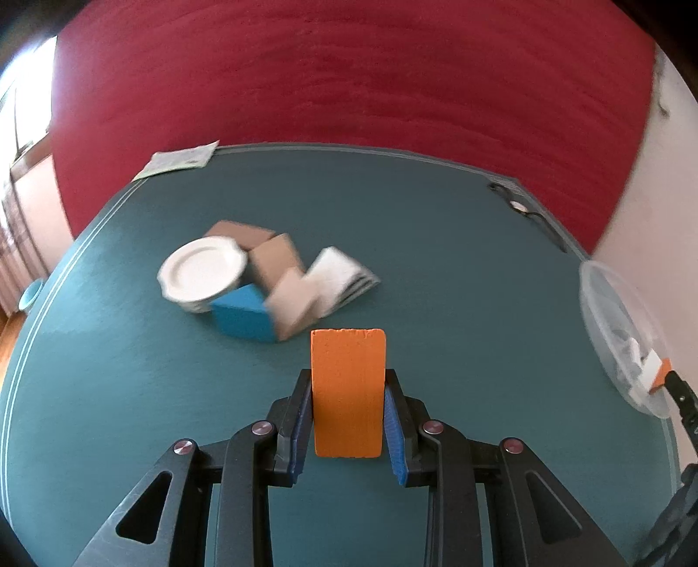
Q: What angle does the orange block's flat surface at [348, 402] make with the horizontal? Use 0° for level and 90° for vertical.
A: 44 degrees
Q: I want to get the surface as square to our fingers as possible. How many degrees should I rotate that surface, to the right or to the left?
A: turn it left by 1 degree
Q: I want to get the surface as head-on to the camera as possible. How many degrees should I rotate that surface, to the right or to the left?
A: turn it left by 1 degree
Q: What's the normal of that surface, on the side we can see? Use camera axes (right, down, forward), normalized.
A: [0.01, -0.01, -1.00]
